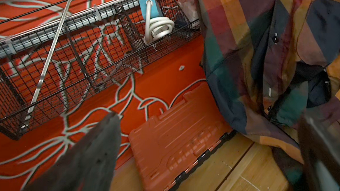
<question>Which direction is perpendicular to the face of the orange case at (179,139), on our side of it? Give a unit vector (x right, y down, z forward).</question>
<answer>(-0.33, -0.76, -0.56)</answer>
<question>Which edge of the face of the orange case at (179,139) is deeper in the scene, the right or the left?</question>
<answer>Left.</answer>
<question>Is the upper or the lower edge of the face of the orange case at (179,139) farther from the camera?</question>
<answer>Upper.</answer>
